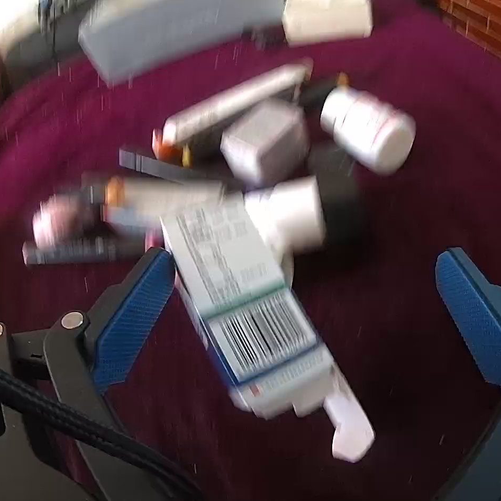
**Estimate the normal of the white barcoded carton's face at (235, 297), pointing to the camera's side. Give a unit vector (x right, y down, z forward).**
x=0.01, y=-0.39, z=-0.92

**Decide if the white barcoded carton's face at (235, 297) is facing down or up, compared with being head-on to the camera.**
up

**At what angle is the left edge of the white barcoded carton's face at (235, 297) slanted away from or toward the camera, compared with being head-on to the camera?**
2 deg away

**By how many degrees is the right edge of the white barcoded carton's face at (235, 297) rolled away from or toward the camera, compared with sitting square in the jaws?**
8 deg away

